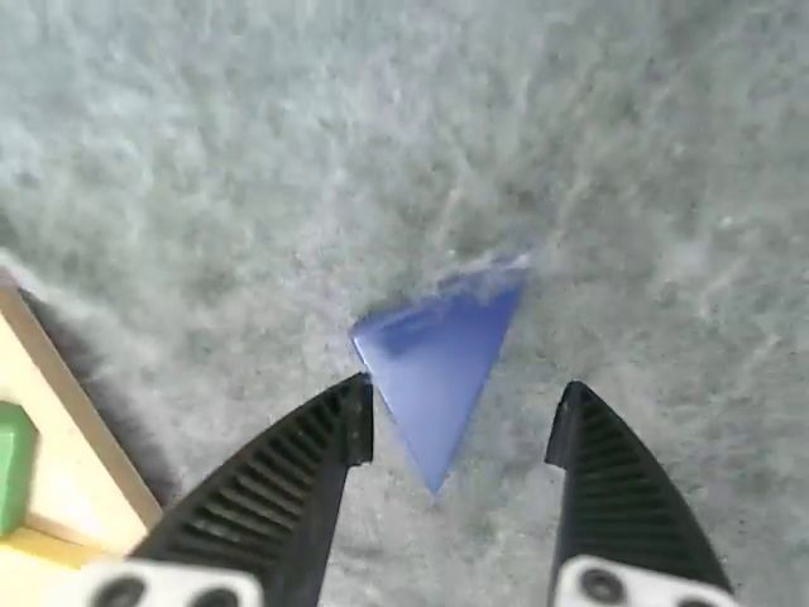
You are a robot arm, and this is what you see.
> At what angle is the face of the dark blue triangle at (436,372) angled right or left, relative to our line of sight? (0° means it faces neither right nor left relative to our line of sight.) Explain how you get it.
Normal (right, down, forward): [0.02, 0.07, -1.00]
Result: Right by 5°
